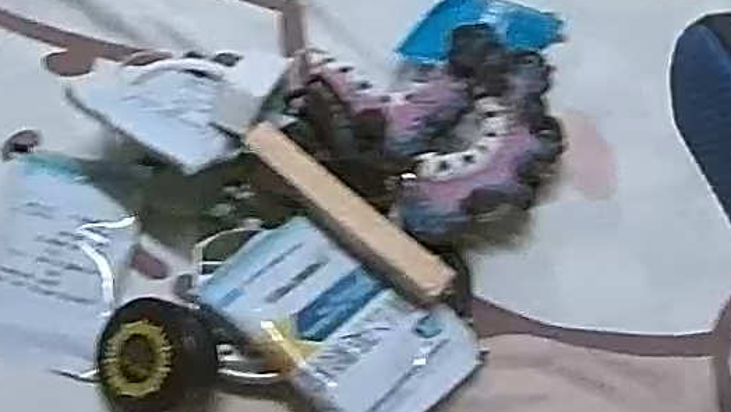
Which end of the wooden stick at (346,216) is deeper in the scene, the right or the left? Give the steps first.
Ends: right (445,298); left (250,129)
Axis, left to right (right, down, forward): [0.74, 0.66, -0.13]
Result: the left end
